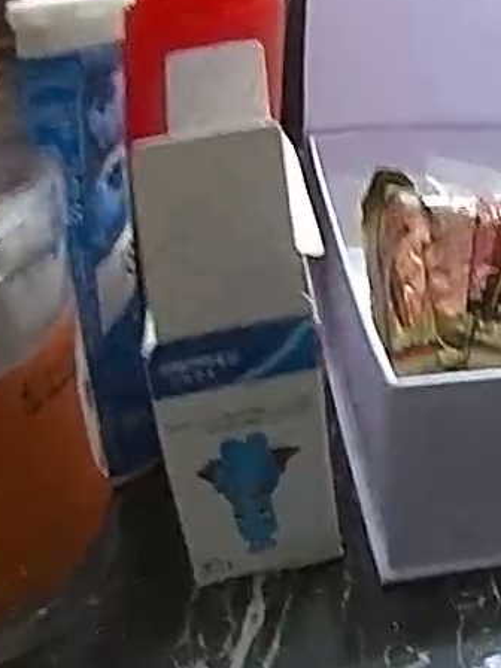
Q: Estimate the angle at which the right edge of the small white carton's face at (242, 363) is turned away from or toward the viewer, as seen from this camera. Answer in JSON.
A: {"direction": "away", "degrees": 5}
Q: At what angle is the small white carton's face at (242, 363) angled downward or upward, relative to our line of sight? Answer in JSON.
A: {"direction": "down", "degrees": 29}
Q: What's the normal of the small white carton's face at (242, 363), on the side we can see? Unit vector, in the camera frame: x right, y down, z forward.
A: x=0.08, y=0.45, z=-0.89
